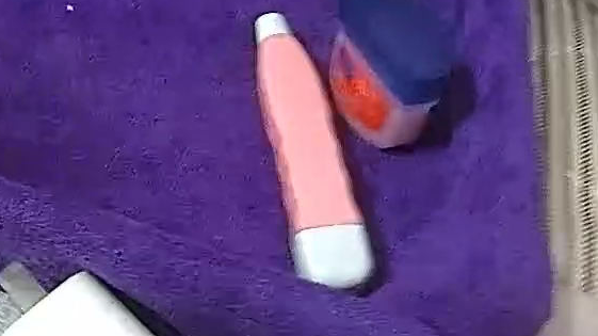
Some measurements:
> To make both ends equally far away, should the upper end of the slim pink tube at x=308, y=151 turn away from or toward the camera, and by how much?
Turn it 37° toward the camera.
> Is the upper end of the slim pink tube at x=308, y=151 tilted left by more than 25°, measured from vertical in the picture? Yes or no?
No.
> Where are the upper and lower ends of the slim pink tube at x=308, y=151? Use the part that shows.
x=268, y=13 and x=341, y=290
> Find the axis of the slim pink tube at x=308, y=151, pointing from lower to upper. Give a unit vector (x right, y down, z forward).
(-0.20, -0.80, 0.56)
